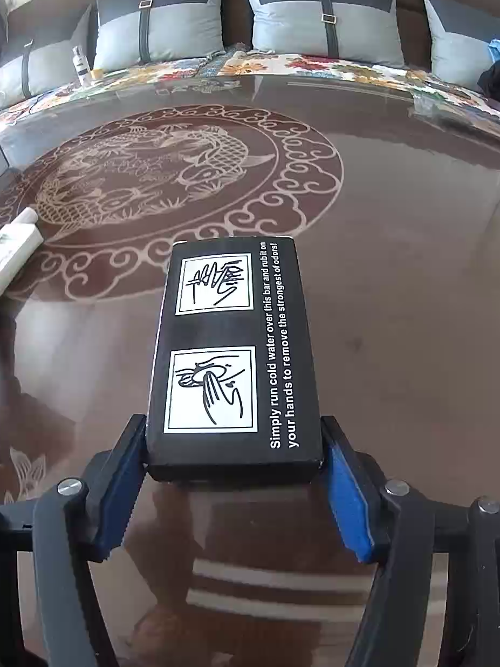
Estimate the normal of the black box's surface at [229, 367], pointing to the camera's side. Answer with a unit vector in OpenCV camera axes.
[-0.05, -0.56, -0.83]

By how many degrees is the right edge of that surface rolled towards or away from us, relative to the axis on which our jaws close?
6° towards

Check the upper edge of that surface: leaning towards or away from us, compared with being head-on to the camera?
away

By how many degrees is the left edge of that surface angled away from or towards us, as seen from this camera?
7° away

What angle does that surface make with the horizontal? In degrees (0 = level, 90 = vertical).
1°

